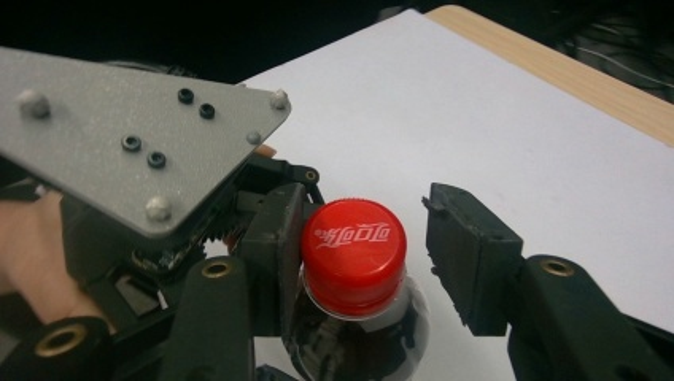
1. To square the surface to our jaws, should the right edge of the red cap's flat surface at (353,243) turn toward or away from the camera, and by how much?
Turn it away from the camera by 3°.
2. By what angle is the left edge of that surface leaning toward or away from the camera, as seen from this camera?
0°.
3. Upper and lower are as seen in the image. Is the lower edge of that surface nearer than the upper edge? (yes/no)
Yes.
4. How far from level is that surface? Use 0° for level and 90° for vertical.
6°.
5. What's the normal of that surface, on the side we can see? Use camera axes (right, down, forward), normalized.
(-0.04, -0.68, -0.73)
